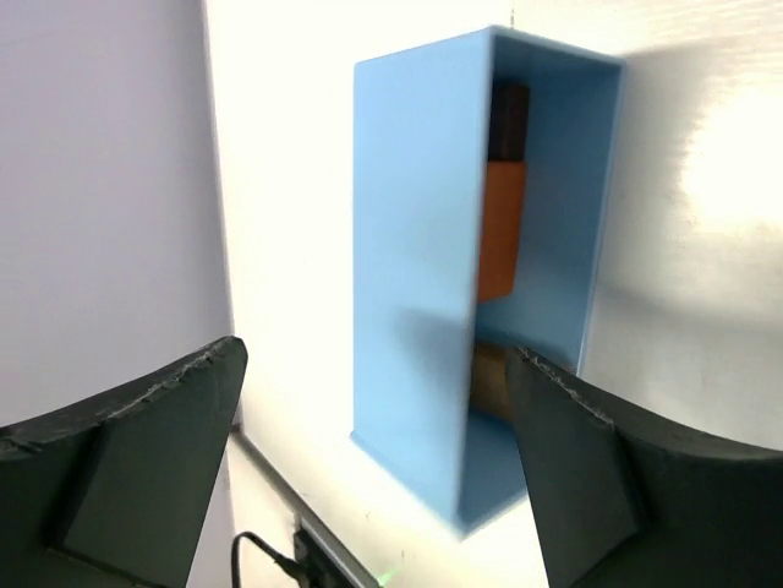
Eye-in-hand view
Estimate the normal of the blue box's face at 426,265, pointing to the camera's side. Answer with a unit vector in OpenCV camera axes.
[-0.78, 0.15, -0.61]

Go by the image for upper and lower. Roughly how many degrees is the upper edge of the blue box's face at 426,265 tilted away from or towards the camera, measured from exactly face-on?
10 deg towards

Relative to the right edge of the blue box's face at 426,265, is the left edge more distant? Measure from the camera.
Yes

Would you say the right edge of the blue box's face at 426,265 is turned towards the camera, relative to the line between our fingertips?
Yes

